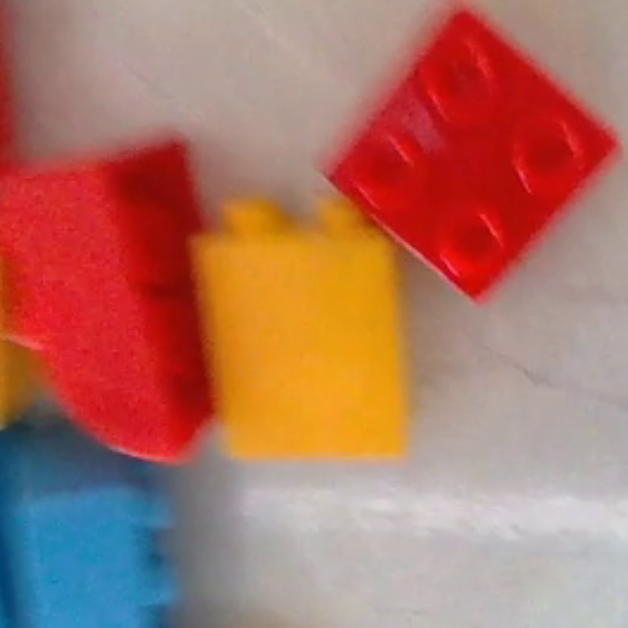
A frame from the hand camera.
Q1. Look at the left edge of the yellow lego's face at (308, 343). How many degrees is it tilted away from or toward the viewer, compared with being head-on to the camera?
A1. 11° away.

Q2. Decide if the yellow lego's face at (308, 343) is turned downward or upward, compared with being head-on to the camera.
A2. Down.

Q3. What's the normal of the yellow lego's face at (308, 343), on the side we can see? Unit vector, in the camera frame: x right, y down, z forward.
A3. x=-0.17, y=0.29, z=-0.94

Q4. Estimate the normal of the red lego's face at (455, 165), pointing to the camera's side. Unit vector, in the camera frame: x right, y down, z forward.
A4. x=-0.18, y=0.26, z=-0.95

